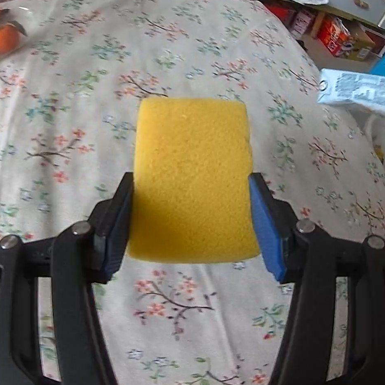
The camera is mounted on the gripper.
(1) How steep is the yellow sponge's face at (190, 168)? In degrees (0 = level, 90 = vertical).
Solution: 9°
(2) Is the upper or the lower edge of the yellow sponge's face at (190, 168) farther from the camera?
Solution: upper
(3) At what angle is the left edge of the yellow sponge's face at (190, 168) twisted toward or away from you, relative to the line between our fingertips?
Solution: toward by 5°
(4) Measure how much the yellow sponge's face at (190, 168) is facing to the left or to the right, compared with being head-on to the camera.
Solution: right by 6°
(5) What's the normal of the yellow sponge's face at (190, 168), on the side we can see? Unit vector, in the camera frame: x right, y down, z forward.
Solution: [0.11, -0.24, -0.97]
